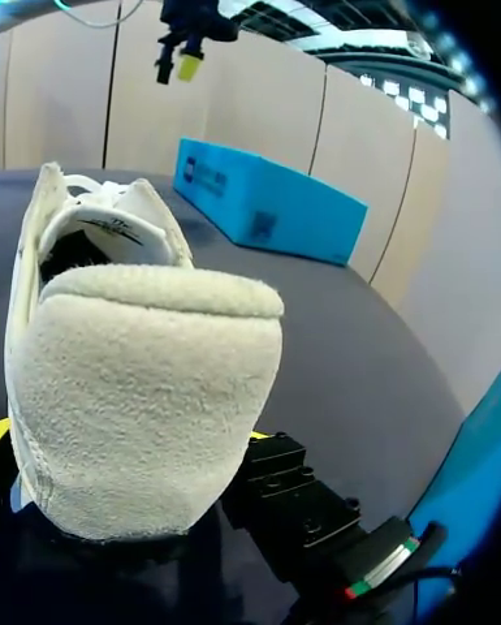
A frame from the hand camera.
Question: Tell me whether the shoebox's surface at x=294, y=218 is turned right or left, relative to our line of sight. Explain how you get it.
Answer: Normal (right, down, forward): [0.44, 0.63, -0.64]
Result: right

